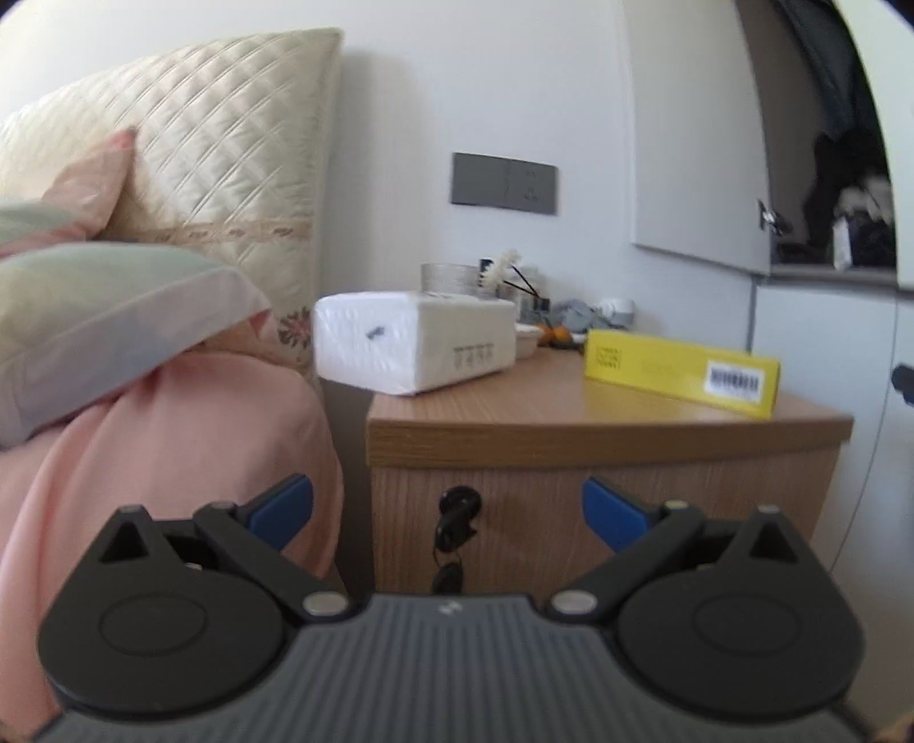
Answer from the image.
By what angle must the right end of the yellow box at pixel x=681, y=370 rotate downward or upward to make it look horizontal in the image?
Turn it upward by 13 deg
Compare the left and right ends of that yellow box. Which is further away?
The left end
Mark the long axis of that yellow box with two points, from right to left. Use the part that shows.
x=777, y=393 and x=583, y=349
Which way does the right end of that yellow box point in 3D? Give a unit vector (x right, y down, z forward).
(0.68, 0.20, -0.70)
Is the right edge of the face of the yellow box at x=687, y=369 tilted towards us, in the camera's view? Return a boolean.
True
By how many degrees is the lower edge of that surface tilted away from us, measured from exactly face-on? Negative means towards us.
2
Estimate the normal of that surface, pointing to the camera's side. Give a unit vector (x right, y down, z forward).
(-0.72, 0.04, -0.69)
